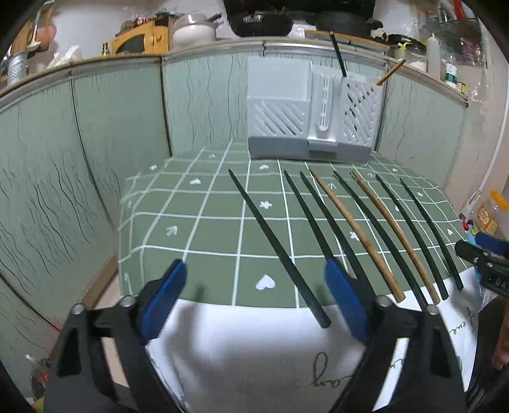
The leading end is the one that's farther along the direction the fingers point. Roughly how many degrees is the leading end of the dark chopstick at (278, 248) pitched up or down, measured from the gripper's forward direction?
23° up
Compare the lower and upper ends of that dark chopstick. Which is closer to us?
the lower end
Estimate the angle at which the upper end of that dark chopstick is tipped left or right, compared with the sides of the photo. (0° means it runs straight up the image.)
32° left
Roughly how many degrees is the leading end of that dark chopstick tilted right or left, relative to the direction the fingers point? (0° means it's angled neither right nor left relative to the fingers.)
23° left
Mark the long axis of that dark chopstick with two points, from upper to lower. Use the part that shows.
(228, 169) and (327, 326)
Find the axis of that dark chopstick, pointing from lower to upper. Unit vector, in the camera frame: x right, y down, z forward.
x=-0.37, y=-0.57, z=0.74
